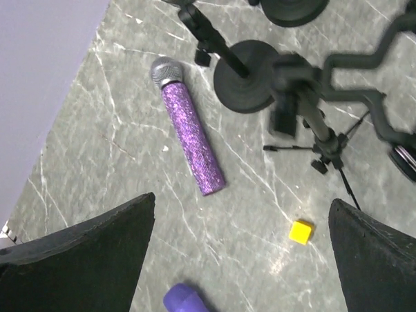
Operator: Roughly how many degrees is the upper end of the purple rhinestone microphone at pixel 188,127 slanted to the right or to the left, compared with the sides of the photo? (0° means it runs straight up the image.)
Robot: 22 degrees left.
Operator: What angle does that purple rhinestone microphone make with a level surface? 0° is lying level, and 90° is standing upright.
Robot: 4 degrees.
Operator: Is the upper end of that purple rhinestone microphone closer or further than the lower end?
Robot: Further.
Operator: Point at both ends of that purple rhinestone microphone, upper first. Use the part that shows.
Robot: 160,57 and 214,192
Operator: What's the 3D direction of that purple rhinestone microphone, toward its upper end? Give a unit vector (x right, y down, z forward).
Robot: x=-0.36, y=-0.90, z=0.23
